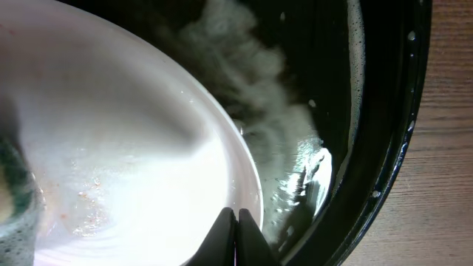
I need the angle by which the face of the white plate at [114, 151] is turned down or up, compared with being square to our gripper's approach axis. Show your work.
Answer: Normal (right, down, forward): [0.09, 0.39, -0.92]
Fingers: [0.00, -0.42, 0.91]
Result: up by 2 degrees
